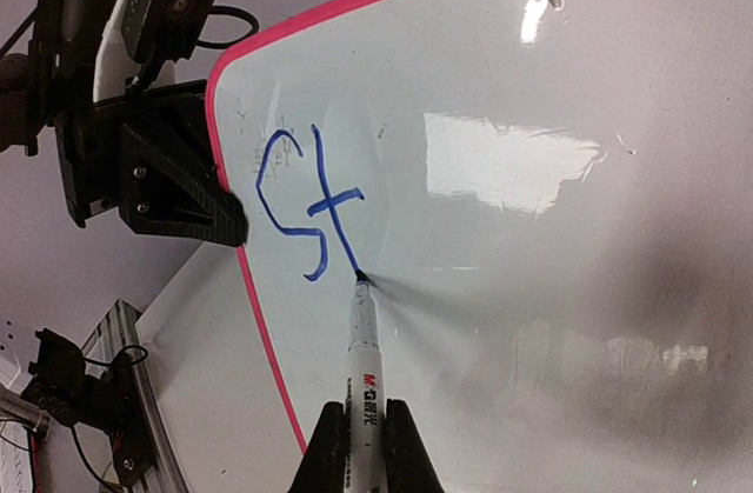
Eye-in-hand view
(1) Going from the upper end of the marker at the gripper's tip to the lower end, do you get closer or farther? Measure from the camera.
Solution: Closer
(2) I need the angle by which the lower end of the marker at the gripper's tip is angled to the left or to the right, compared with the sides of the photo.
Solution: 1 degree to the right
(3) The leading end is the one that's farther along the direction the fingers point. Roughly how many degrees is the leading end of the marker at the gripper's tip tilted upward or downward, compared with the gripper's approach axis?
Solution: 1 degree upward
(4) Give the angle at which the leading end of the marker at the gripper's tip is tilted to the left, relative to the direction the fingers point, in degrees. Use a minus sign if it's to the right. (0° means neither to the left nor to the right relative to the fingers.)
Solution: 1
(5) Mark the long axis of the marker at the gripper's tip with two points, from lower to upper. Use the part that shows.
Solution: (365,492) and (363,269)
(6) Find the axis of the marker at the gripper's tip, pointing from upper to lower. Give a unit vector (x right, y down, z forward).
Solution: (0.03, 0.54, -0.84)
